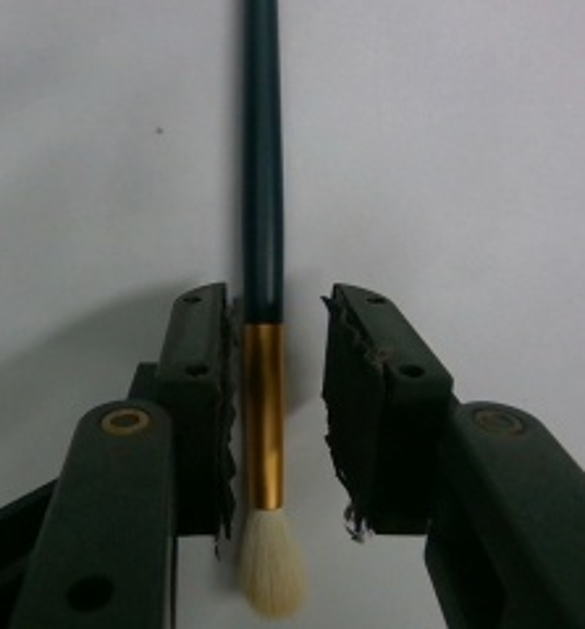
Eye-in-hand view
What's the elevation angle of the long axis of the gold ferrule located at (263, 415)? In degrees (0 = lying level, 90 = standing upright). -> 2°
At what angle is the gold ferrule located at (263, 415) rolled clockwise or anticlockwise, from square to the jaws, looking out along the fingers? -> 1° anticlockwise
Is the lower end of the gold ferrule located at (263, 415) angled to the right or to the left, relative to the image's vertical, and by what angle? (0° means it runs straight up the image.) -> 1° right
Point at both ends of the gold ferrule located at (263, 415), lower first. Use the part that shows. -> (264, 509) and (262, 325)
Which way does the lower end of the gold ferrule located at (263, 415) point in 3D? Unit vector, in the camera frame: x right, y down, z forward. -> x=0.01, y=1.00, z=0.06
